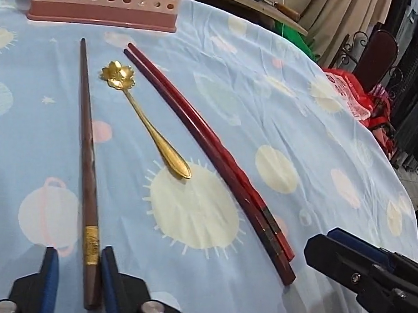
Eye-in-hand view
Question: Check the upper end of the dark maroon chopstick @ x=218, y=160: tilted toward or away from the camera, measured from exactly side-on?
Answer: Away

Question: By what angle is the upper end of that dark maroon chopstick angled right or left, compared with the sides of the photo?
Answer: Left by 36 deg

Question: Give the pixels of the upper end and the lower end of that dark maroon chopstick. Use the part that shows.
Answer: x=124, y=49 and x=292, y=283

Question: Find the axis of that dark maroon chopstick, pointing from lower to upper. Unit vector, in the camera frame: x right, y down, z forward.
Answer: x=-0.56, y=-0.74, z=0.37

